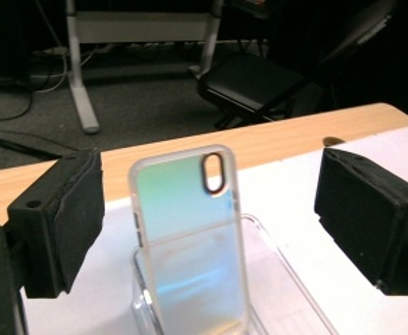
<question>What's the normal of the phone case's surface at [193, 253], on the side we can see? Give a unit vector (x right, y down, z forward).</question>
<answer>(0.45, 0.17, -0.88)</answer>
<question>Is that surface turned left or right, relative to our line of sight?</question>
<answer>Right</answer>
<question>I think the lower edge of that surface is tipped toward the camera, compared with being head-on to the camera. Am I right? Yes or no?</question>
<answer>No</answer>
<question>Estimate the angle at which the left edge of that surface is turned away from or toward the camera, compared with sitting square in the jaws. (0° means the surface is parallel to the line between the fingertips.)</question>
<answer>Toward by 24 deg</answer>
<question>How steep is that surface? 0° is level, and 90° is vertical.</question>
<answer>56 deg</answer>
